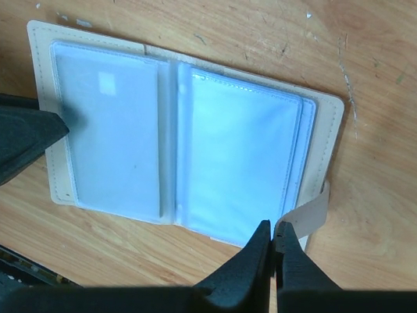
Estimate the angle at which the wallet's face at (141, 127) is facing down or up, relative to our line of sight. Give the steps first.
Normal (right, down, forward): (-0.38, 0.35, -0.86)
Result: 20° down.
